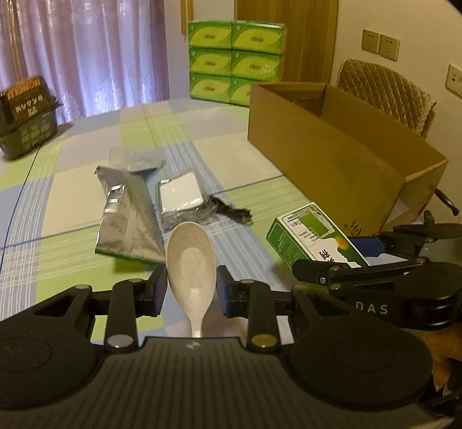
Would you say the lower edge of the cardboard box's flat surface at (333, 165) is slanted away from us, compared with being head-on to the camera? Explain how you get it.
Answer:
Normal (right, down, forward): x=-0.90, y=0.28, z=-0.34
Result: yes
